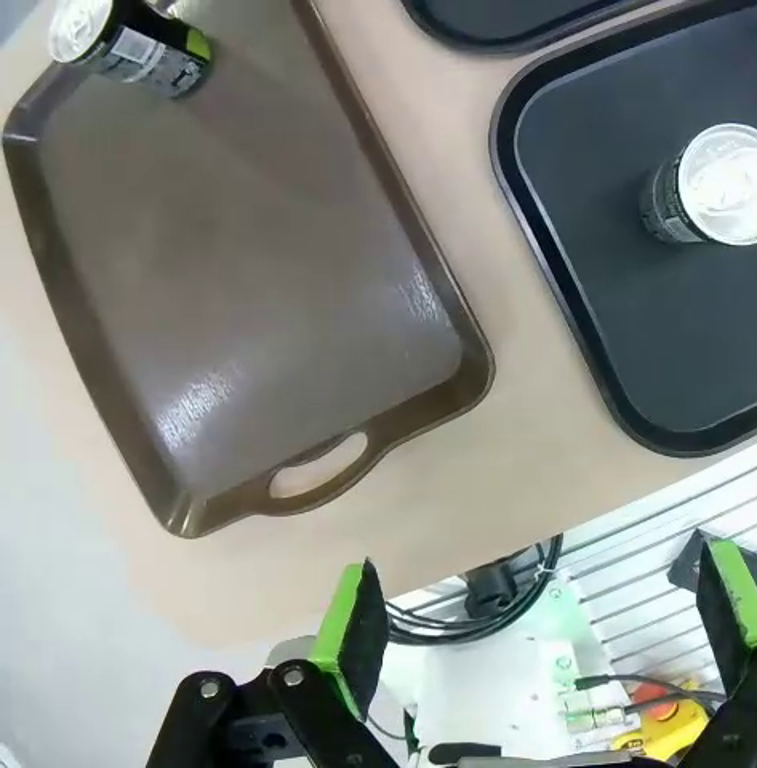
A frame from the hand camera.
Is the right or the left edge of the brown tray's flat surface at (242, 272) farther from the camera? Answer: the left edge
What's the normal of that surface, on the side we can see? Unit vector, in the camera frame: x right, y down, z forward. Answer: [-0.27, 0.23, -0.94]
